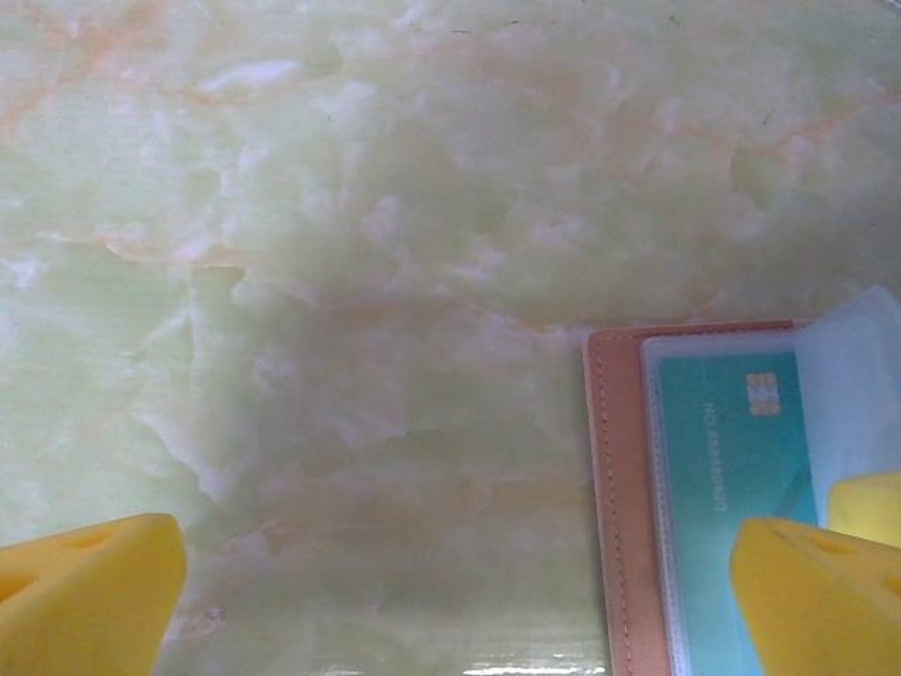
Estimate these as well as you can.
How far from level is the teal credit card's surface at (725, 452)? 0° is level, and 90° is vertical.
6°
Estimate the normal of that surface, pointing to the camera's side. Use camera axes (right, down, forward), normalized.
(-0.08, -0.14, -0.99)
